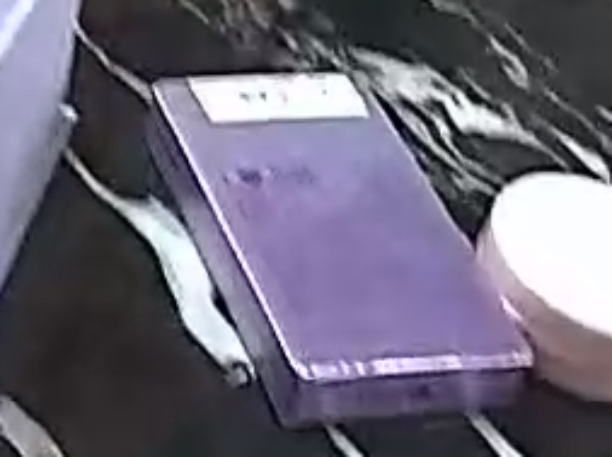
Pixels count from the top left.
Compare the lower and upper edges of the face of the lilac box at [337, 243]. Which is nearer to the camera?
lower
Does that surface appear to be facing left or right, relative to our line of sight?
right
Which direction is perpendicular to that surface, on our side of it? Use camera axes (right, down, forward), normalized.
[0.23, -0.76, -0.61]
